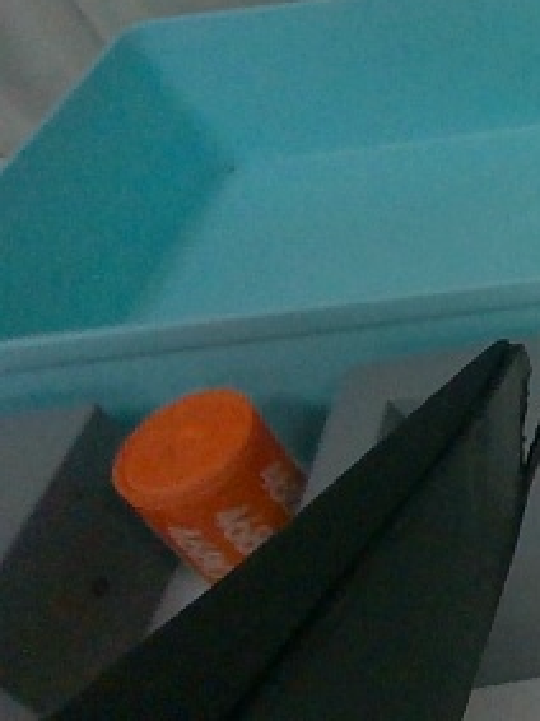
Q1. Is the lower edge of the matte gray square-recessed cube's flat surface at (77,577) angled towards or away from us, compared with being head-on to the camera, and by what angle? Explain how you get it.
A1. Normal (right, down, forward): [0.88, -0.07, -0.47]
Result: towards us by 1°

